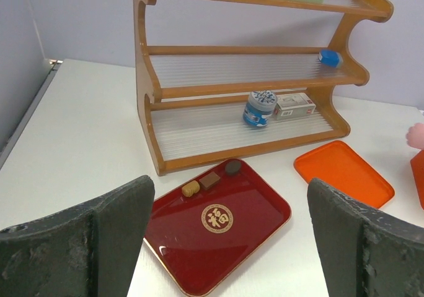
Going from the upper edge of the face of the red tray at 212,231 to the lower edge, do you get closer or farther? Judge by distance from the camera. Closer.
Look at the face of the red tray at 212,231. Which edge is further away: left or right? Right.
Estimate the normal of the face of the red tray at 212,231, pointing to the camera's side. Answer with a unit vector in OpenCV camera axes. x=0.15, y=-0.66, z=-0.73
